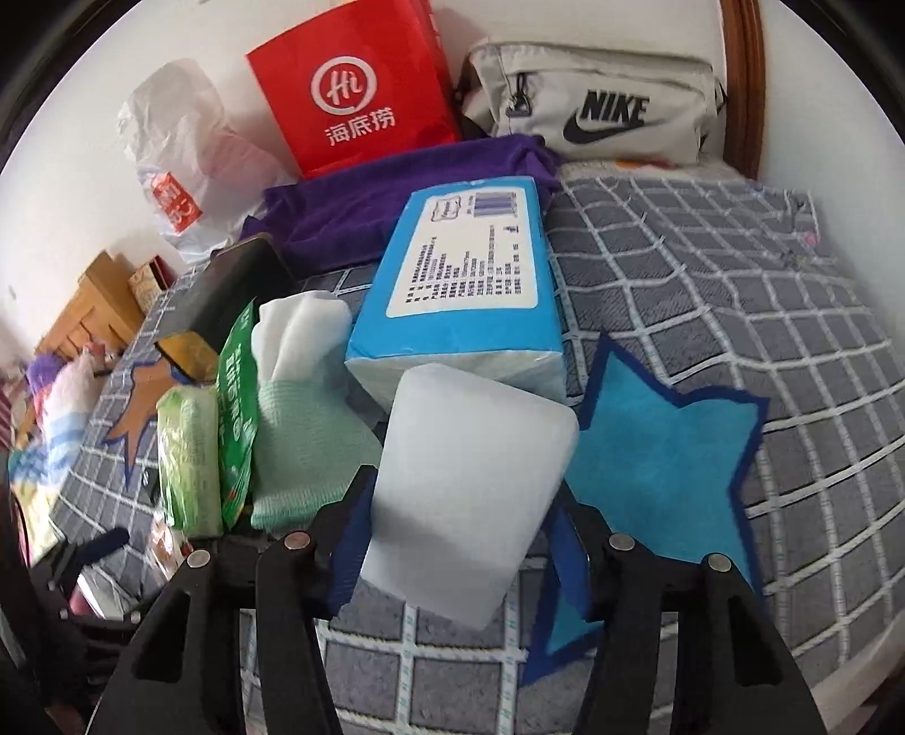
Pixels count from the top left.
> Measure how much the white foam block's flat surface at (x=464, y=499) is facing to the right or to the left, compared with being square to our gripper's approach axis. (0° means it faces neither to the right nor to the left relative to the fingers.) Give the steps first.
Normal (right, down, forward): x=-0.28, y=-0.05, z=-0.96
Fingers: x=0.02, y=-0.21, z=0.98
Result: 16 degrees to the left
